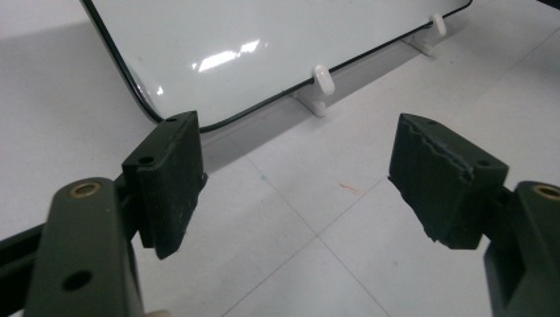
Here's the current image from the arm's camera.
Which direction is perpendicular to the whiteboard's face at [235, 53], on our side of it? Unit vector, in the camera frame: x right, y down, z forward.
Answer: x=0.52, y=-0.02, z=-0.85
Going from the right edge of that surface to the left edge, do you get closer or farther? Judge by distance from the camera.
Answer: Closer.
